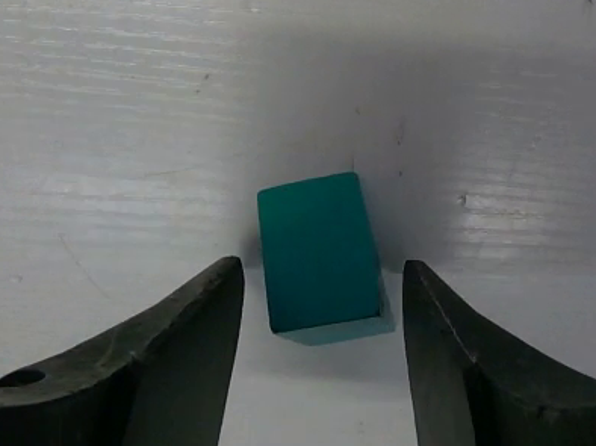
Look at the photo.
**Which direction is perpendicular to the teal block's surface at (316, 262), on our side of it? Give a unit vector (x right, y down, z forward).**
(-0.12, -0.21, -0.97)

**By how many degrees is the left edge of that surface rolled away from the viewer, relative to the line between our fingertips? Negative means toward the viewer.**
2

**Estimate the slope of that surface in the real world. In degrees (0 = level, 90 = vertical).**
41 deg

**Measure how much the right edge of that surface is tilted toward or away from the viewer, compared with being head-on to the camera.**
toward by 5 deg

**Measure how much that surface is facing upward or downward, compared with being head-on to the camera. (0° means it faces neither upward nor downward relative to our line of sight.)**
up by 9 deg

